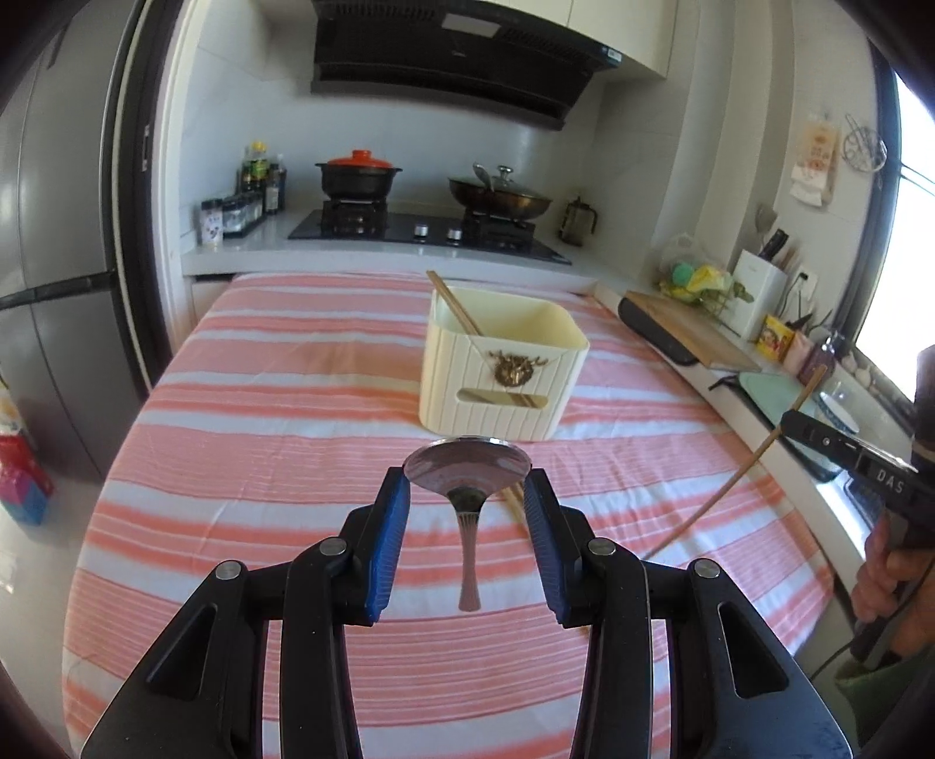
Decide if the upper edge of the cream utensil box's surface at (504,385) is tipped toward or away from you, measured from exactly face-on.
toward
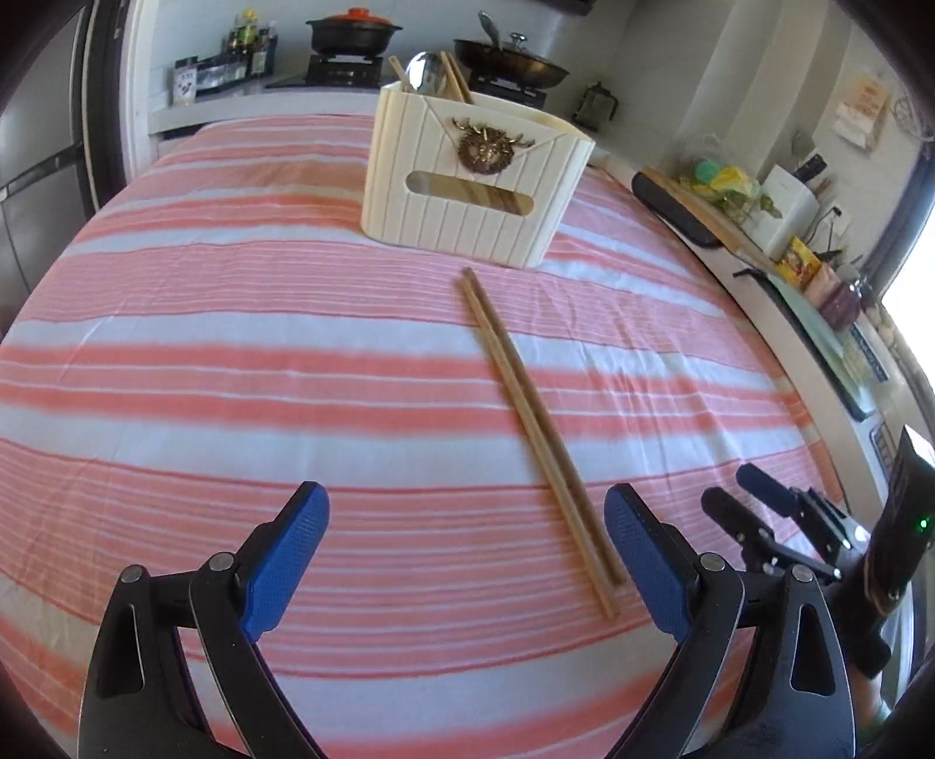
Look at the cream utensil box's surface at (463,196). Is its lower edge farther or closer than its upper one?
farther
